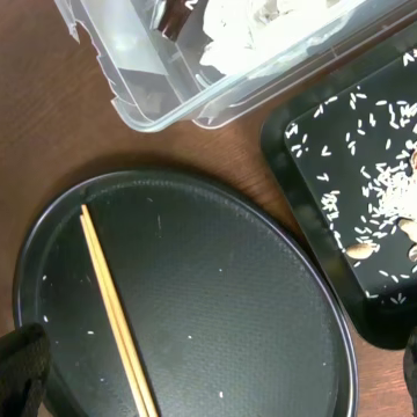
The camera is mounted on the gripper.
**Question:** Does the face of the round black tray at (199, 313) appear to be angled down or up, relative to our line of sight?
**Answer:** Down.

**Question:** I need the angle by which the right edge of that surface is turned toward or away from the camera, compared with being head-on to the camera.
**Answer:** 27° toward the camera.

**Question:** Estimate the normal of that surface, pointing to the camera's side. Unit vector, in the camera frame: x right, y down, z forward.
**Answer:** (-0.39, 0.20, -0.90)

